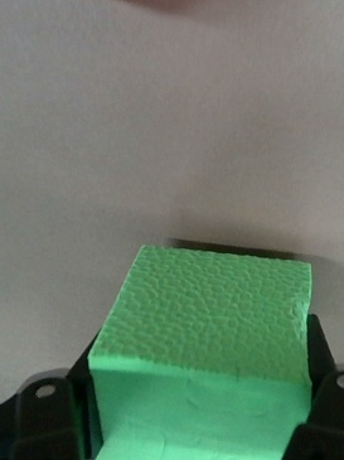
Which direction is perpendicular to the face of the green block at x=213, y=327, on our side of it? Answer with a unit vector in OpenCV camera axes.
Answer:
[0.03, -0.87, -0.50]
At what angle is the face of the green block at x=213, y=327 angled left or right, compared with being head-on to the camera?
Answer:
5° right
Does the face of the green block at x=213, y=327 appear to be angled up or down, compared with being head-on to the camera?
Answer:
up
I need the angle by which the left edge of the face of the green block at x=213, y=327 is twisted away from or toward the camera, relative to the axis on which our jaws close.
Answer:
6° toward the camera
